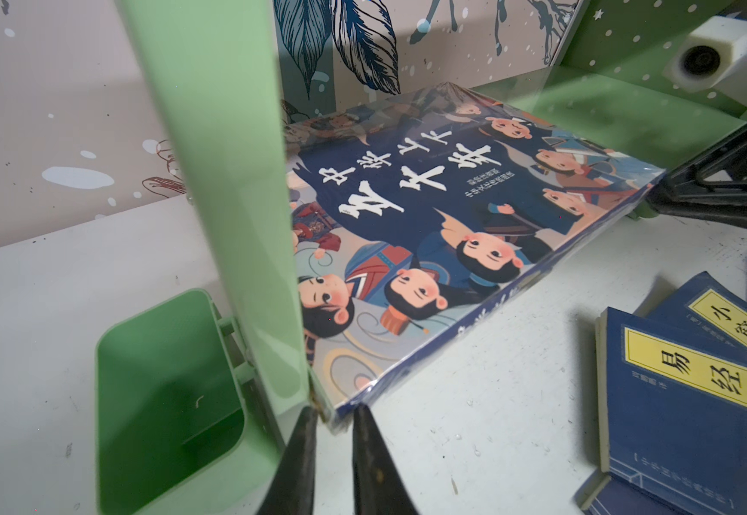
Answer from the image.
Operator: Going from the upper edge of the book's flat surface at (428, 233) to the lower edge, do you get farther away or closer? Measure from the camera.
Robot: Closer
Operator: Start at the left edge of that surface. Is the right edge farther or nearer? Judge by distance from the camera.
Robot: Farther
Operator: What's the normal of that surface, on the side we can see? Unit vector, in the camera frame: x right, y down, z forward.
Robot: x=0.08, y=-0.68, z=-0.73
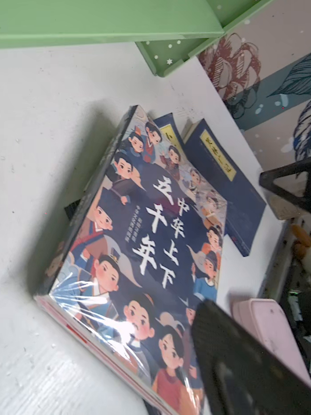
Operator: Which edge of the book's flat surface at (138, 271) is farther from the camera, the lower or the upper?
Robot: The upper edge
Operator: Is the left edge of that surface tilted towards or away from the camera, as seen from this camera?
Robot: Towards
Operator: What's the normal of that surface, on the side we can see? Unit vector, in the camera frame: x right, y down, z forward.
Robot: x=0.75, y=-0.26, z=-0.61
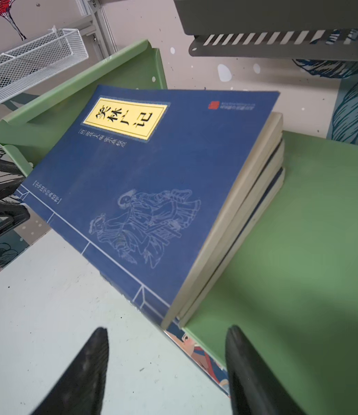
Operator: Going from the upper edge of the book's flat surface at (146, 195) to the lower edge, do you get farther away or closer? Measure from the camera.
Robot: Closer
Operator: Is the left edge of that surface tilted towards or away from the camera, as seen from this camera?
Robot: Away
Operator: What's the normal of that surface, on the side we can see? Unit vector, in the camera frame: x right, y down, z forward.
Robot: x=-0.39, y=-0.43, z=-0.82
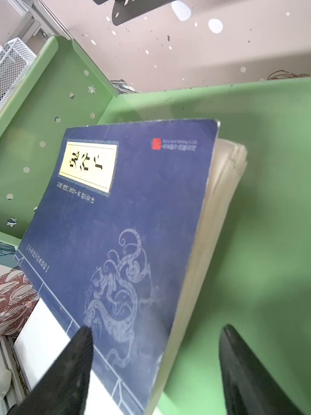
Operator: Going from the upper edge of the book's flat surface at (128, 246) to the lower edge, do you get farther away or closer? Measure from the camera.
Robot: Closer
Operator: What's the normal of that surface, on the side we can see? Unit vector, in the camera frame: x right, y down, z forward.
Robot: x=-0.66, y=-0.21, z=-0.72
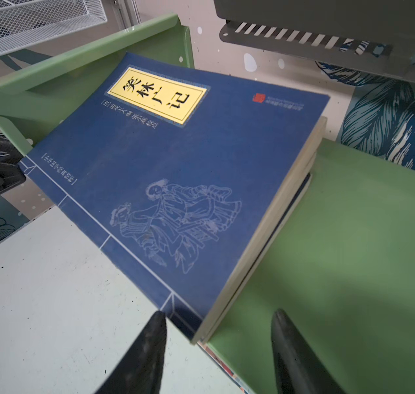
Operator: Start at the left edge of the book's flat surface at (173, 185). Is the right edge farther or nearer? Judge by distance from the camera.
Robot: Nearer
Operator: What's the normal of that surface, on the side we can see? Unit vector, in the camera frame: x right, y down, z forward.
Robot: x=-0.31, y=-0.43, z=-0.85
